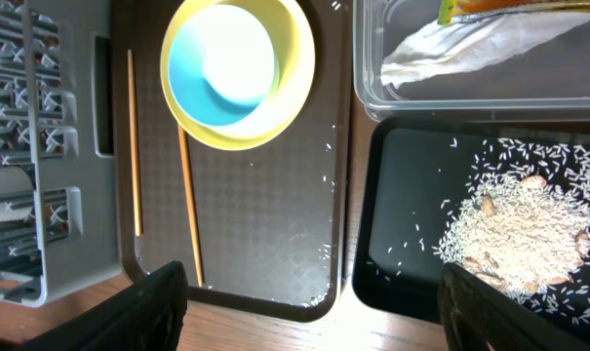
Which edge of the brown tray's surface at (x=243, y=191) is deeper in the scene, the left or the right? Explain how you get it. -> Normal (right, down, forward): (-0.31, 0.11, -0.95)
Result: the left edge
